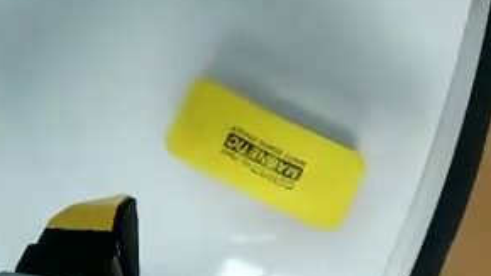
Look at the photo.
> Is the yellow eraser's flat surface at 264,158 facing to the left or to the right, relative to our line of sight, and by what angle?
1° left.
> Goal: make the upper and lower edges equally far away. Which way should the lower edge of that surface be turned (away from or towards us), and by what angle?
Turn it 1° away from us.
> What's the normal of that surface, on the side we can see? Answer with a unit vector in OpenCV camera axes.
(-0.07, -0.07, -1.00)
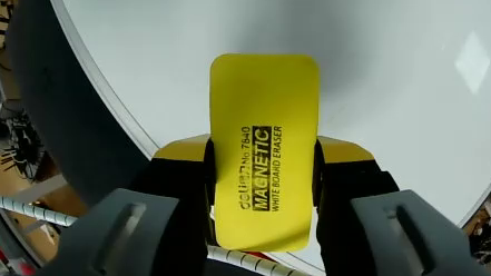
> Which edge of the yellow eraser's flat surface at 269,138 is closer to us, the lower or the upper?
Upper.
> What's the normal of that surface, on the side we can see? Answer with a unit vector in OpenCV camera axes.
(-0.06, 0.18, -0.98)
